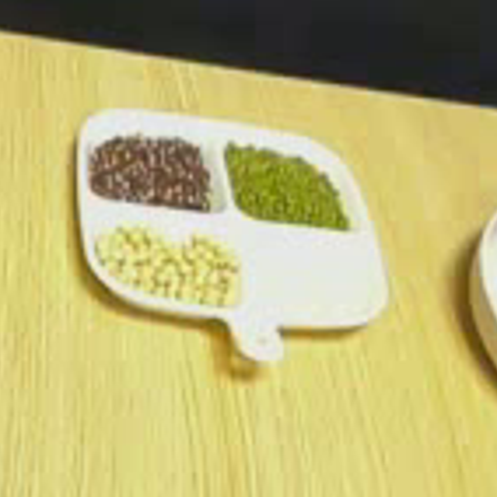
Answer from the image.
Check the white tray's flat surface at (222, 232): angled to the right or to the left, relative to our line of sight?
right
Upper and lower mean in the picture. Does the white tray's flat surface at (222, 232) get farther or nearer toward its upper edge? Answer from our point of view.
farther
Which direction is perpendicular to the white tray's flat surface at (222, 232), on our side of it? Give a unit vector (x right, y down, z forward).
(0.31, -0.73, -0.61)
